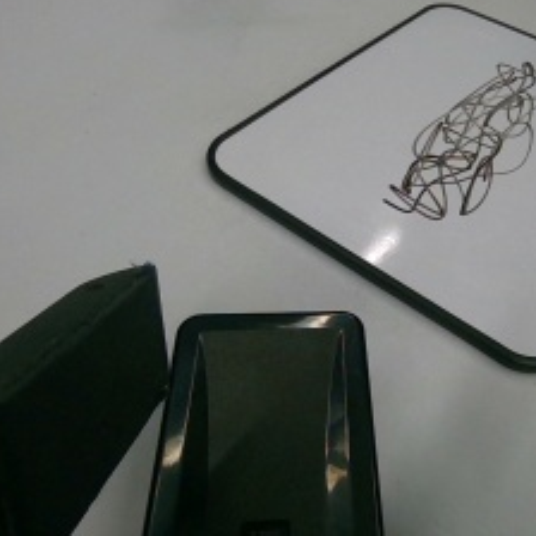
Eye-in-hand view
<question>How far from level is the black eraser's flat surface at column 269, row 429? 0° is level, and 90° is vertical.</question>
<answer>2°</answer>
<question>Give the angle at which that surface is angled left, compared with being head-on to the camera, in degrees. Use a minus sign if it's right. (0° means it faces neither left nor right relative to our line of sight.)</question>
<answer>6</answer>
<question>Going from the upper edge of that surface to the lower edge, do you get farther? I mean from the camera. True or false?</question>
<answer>false</answer>
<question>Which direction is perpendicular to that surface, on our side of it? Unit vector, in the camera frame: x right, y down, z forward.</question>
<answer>(-0.09, -0.60, -0.79)</answer>
